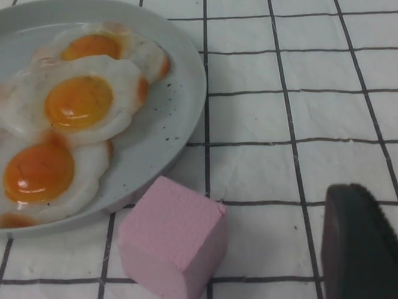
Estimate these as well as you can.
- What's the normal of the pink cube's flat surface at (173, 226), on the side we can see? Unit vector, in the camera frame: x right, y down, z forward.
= x=-0.06, y=-0.64, z=-0.77
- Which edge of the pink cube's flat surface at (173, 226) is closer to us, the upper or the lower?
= lower
